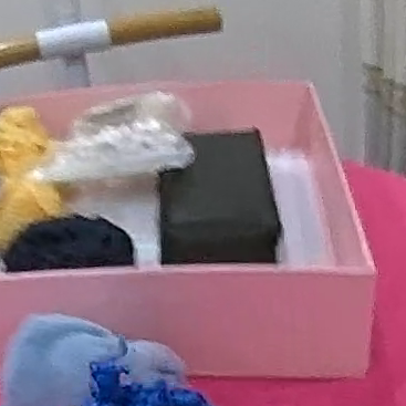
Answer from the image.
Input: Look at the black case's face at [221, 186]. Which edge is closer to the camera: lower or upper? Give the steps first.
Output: Normal (right, down, forward): (-0.05, -0.90, -0.43)
Result: The lower edge
